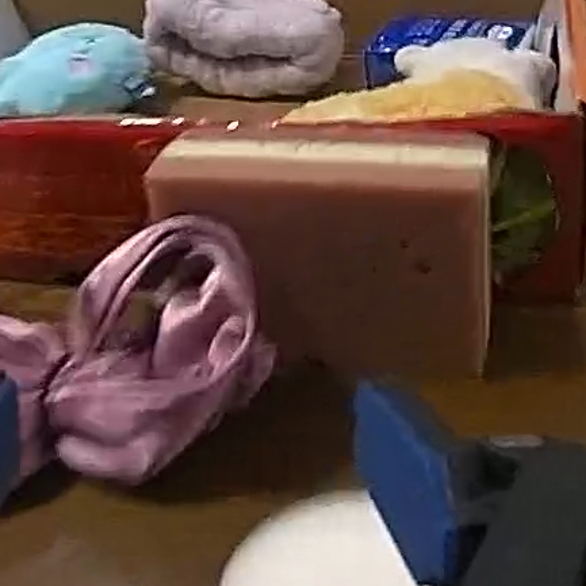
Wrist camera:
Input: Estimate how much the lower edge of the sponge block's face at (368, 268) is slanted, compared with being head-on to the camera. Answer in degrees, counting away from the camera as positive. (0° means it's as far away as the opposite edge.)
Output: 33
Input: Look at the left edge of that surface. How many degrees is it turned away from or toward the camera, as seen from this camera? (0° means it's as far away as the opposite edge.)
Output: Away from the camera by 8 deg
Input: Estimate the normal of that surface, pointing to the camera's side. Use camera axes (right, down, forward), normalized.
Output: x=-0.19, y=0.56, z=-0.81
